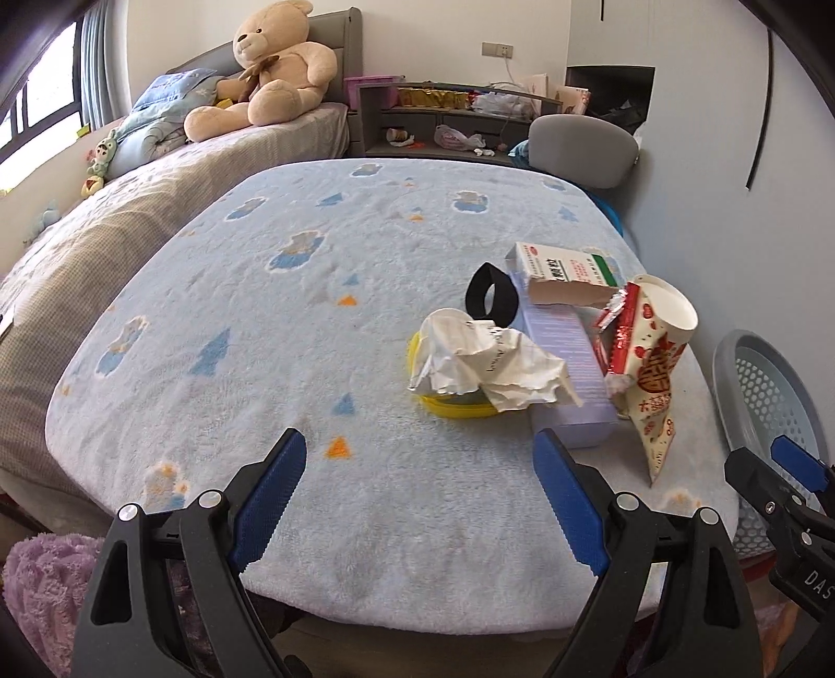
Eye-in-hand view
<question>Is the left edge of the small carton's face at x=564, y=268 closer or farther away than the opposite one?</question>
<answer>Closer.</answer>
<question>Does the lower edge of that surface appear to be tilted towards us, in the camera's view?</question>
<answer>Yep.</answer>
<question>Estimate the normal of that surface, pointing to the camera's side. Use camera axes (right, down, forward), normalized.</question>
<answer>x=0.08, y=-0.56, z=-0.82</answer>
